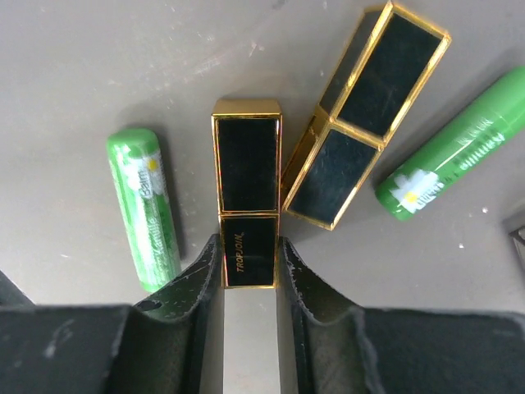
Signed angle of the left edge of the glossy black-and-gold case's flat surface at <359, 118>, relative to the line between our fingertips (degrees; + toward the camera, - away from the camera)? 1
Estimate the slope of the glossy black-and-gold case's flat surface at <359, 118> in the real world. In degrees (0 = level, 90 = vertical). 2 degrees.
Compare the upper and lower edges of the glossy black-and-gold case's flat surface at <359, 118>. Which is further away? The lower edge.
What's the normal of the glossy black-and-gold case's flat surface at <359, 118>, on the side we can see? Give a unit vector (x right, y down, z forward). (0.02, 0.46, -0.89)
